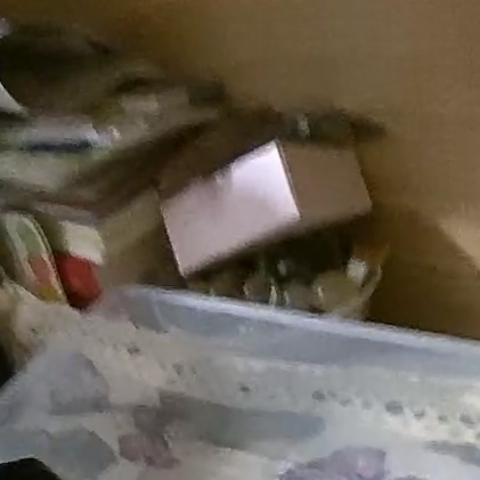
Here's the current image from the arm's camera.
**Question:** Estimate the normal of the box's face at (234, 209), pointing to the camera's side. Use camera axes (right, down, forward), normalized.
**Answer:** (-0.56, 0.17, -0.81)

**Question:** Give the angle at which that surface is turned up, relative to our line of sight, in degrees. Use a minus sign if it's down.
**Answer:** -9

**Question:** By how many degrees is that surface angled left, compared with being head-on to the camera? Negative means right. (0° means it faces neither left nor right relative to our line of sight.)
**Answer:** 35

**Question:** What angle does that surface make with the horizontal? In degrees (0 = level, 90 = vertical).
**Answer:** 73 deg

